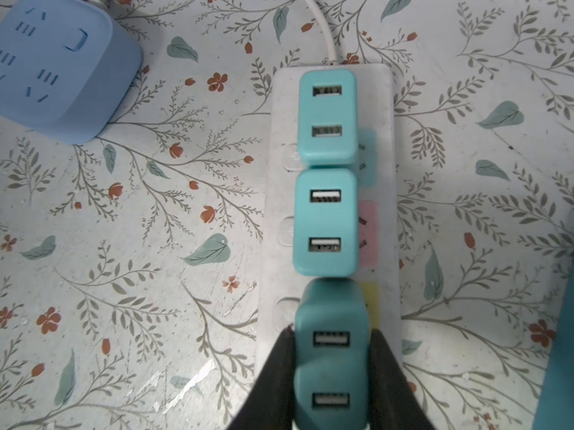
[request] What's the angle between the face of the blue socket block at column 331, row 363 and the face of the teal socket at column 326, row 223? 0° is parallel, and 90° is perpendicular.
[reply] 4°
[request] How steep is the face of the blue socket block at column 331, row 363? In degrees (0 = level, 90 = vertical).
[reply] 4°
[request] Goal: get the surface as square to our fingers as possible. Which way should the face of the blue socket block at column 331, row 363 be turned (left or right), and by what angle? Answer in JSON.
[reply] {"turn": "right", "degrees": 2}
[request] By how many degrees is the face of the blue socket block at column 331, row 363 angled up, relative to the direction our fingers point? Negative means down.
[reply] 37
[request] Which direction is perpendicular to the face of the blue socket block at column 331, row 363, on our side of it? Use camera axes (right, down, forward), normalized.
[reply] x=-0.20, y=-0.13, z=-0.97
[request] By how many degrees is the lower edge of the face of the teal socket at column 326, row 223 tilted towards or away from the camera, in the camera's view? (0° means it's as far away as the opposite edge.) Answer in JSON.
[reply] {"direction": "towards", "degrees": 7}
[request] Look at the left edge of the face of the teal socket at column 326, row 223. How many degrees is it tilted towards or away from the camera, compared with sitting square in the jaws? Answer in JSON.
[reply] {"direction": "away", "degrees": 5}
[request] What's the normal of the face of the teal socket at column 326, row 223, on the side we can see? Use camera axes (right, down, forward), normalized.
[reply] x=-0.25, y=-0.15, z=-0.96
